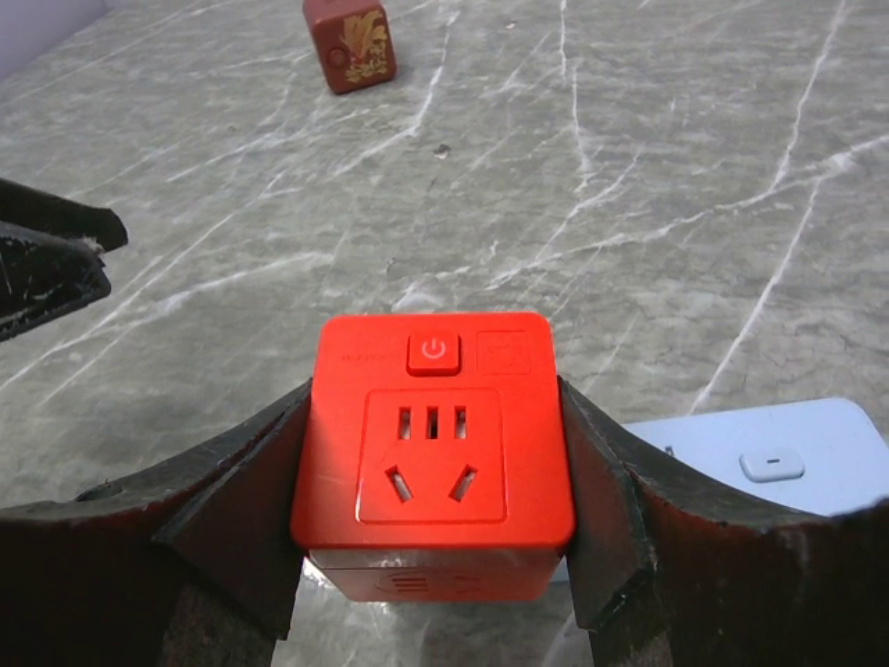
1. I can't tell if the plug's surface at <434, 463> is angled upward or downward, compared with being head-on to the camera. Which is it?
Upward
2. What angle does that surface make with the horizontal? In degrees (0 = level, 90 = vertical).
4 deg
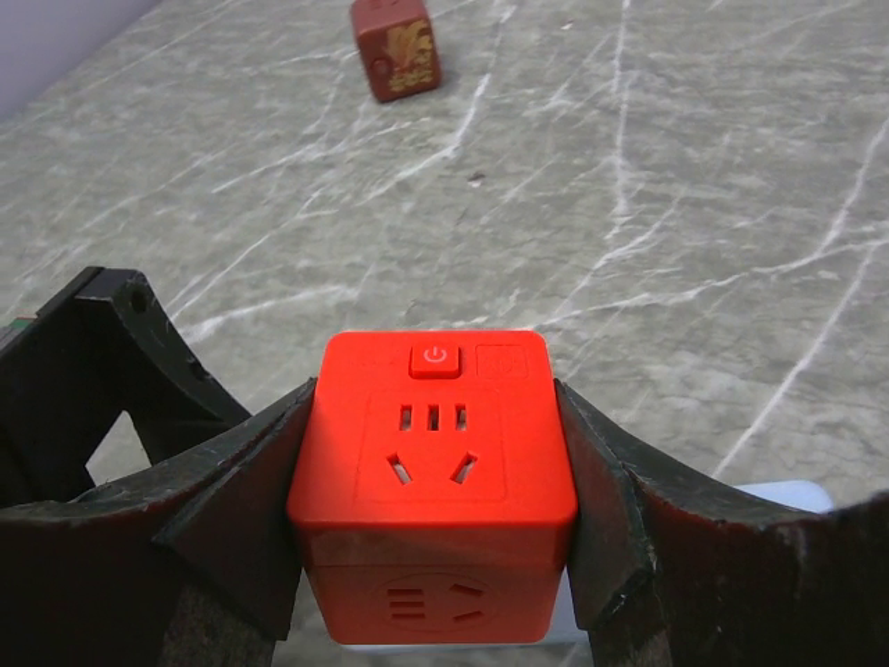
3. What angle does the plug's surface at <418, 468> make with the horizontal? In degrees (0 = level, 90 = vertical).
17 deg
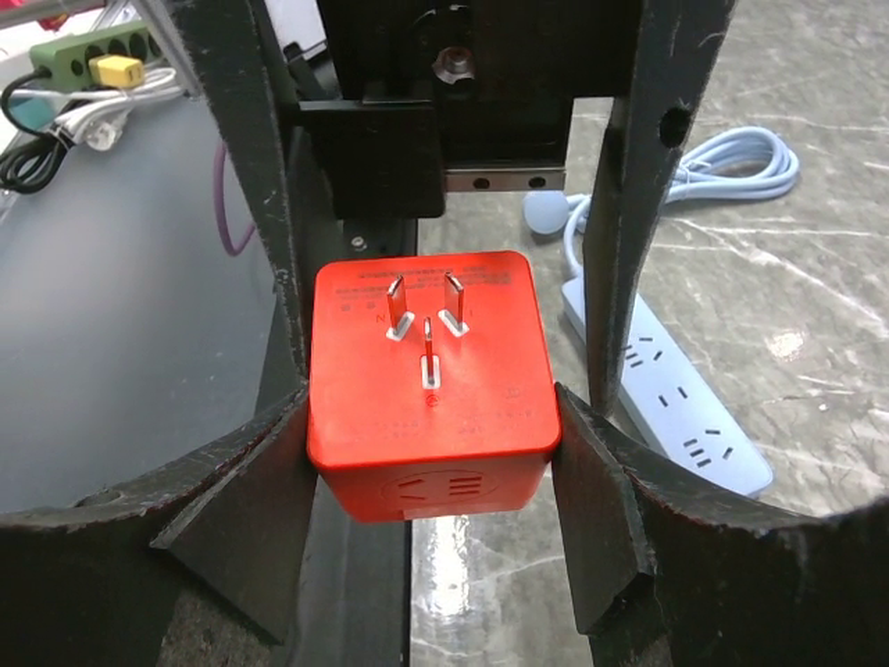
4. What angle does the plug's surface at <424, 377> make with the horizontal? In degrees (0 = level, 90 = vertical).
11 deg
